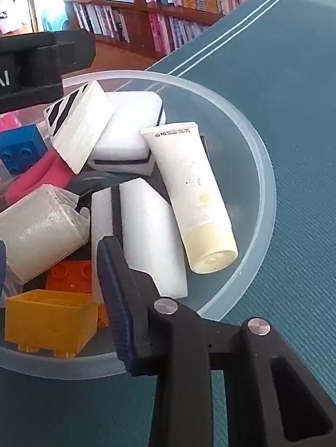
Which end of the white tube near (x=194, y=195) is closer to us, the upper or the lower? The lower end
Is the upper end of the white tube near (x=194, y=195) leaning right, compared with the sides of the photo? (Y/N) N
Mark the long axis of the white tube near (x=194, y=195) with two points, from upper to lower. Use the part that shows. (x=170, y=118) and (x=212, y=272)
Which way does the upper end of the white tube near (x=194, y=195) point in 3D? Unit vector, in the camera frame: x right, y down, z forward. (-0.14, -0.78, 0.61)
